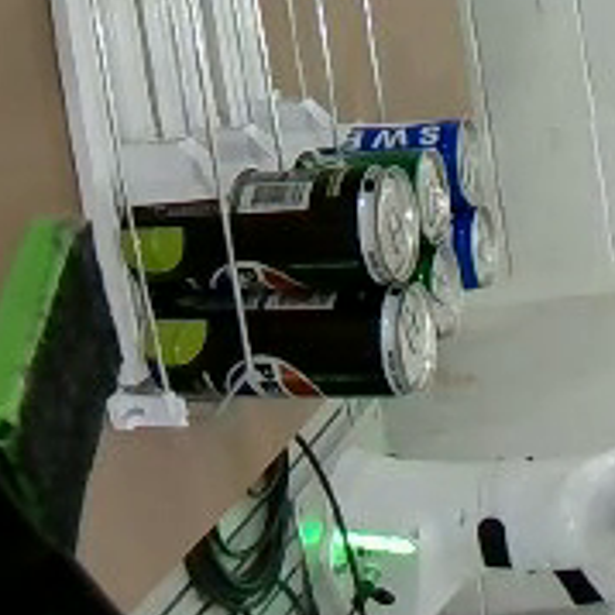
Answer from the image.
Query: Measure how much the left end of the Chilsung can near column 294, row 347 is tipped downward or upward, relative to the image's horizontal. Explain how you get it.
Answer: Ends: left column 152, row 356; right column 436, row 334
Result: Down by 4°
